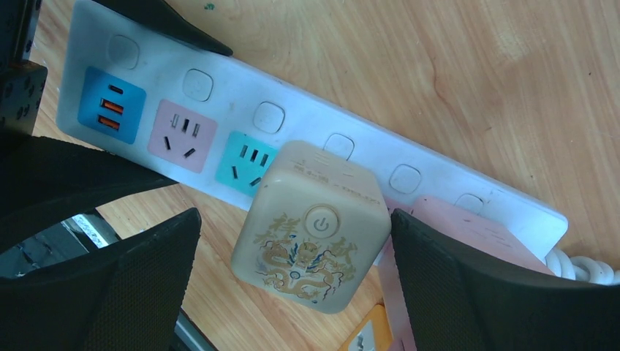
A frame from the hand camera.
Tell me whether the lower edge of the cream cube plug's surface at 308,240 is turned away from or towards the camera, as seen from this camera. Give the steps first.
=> Normal (right, down, forward): x=-0.02, y=0.32, z=-0.95
Result: away
